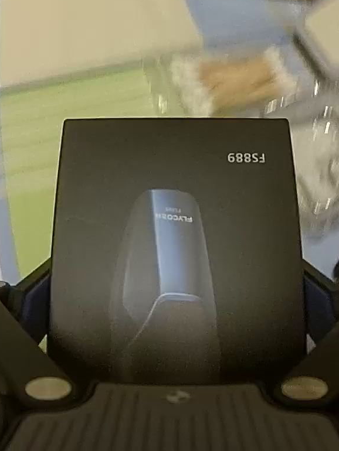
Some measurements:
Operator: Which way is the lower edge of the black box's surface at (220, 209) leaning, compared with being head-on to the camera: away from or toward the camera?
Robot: Toward the camera
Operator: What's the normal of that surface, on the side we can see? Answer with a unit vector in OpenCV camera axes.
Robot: x=0.00, y=-0.26, z=-0.97
